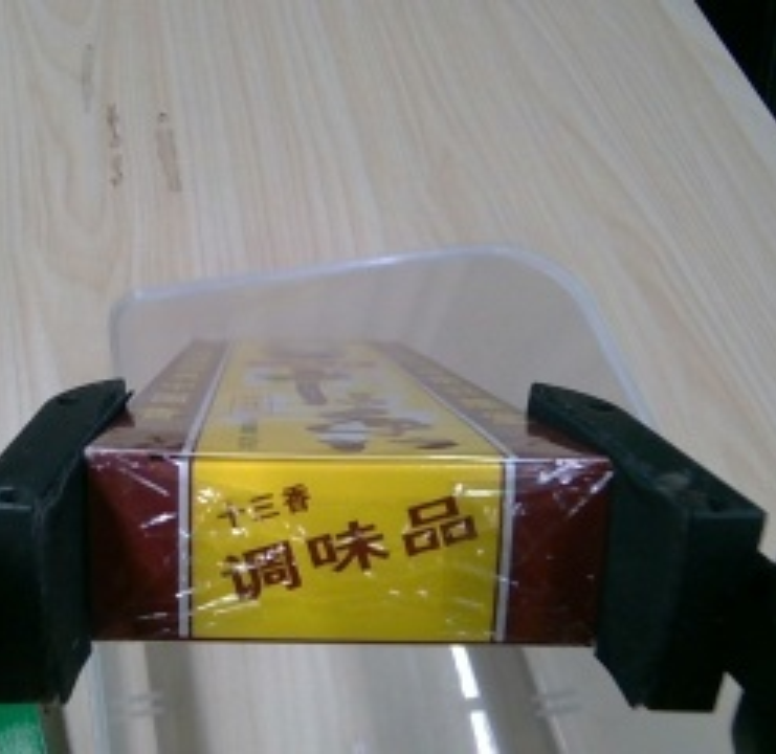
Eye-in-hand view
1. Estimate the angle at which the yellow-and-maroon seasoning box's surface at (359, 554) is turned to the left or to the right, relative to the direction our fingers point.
to the right by 1 degree
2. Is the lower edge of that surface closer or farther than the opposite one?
farther
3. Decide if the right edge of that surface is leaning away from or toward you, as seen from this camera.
away from me
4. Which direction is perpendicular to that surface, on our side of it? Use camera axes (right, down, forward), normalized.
x=0.21, y=0.23, z=-0.95
